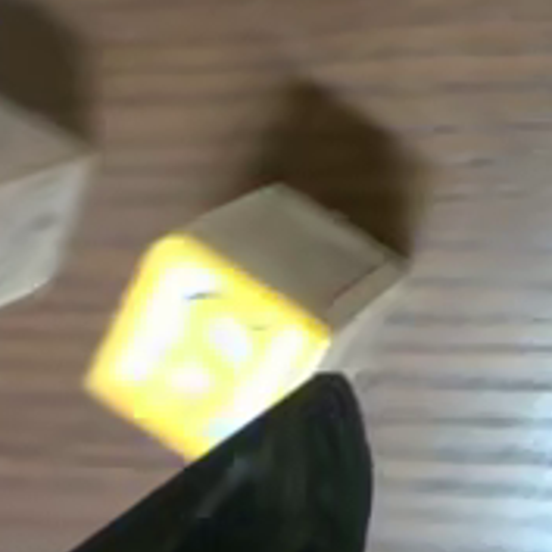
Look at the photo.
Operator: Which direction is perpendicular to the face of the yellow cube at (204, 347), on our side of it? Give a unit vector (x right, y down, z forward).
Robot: [-0.51, 0.31, -0.80]
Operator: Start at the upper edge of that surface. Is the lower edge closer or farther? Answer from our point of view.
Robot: Farther.
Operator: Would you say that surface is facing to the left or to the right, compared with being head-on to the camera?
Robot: To the left.
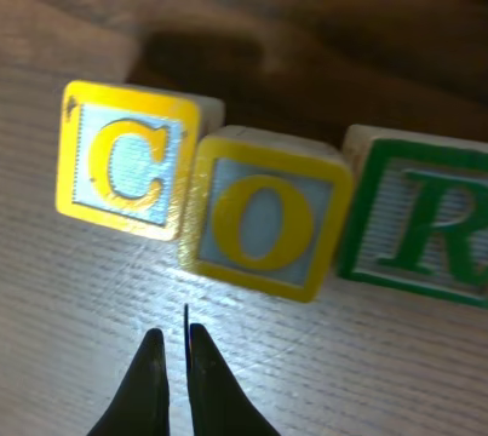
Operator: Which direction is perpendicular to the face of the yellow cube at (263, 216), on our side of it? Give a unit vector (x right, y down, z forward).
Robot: [-0.10, 0.29, -0.95]
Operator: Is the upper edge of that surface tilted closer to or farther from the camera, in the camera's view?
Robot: Closer to the camera.
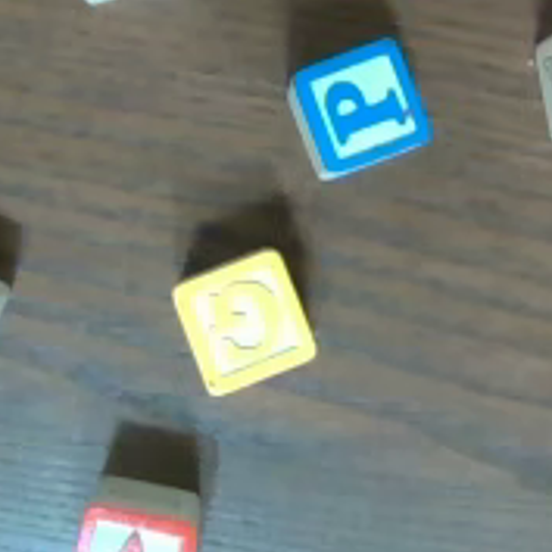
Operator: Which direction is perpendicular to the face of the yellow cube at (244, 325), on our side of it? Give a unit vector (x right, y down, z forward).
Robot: [0.04, 0.08, -1.00]
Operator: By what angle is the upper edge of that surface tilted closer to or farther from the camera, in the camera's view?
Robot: Closer to the camera by 7°.
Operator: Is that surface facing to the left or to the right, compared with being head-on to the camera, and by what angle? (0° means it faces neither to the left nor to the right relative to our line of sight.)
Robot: To the right by 1°.
